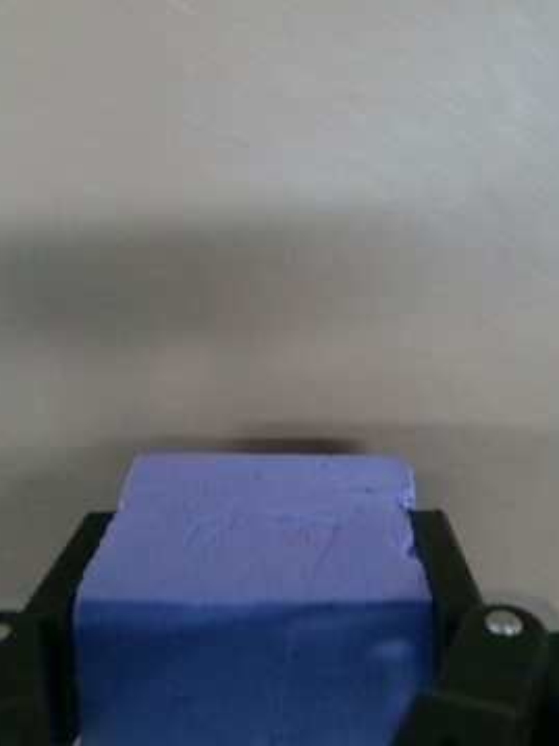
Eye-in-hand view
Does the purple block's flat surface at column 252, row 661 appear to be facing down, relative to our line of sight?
Yes

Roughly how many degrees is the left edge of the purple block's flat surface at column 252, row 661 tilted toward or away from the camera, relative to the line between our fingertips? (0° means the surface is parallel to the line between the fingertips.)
Toward by 1 deg

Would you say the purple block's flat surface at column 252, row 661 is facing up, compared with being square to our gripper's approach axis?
Yes

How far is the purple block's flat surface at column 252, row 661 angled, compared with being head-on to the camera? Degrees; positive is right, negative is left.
-3

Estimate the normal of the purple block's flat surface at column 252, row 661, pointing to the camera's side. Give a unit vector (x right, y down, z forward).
(-0.02, 0.10, -0.99)

